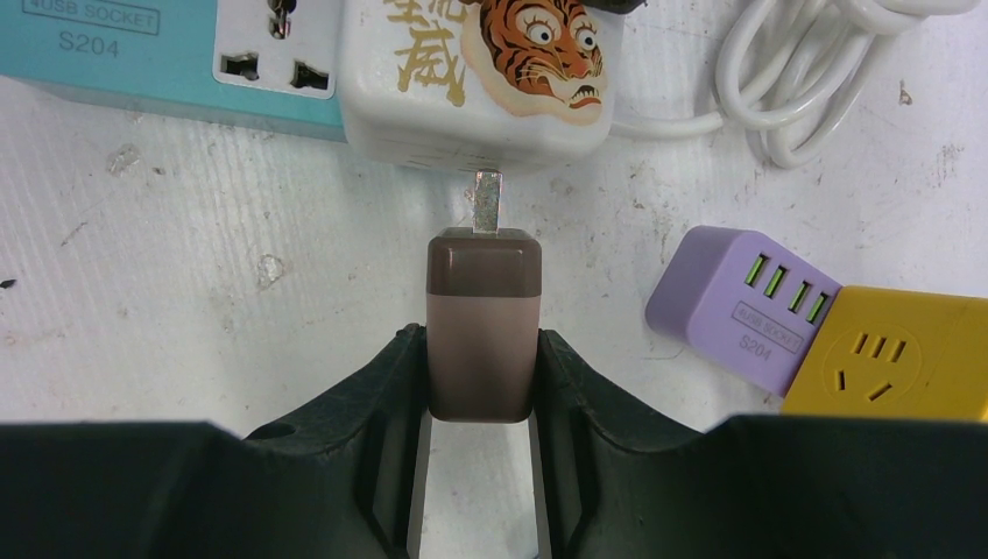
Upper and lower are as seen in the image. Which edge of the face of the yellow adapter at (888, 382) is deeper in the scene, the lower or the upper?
The upper edge.

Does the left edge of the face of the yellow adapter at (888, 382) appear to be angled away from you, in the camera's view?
Yes.

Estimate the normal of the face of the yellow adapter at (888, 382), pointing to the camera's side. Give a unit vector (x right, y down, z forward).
(-0.85, -0.46, -0.26)

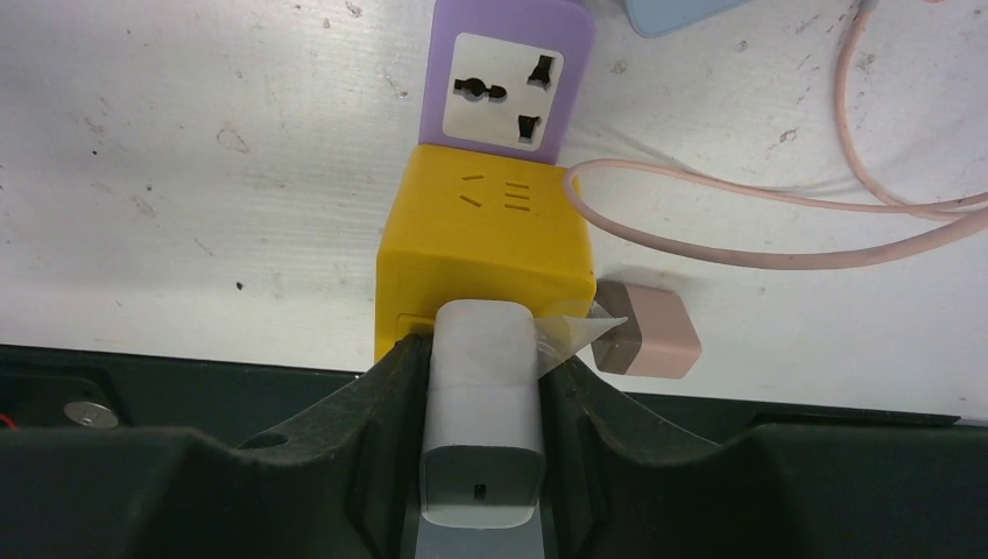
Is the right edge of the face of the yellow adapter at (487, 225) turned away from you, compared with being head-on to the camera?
Yes.

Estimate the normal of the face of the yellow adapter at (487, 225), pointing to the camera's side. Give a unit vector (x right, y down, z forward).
(0.17, -0.73, -0.66)

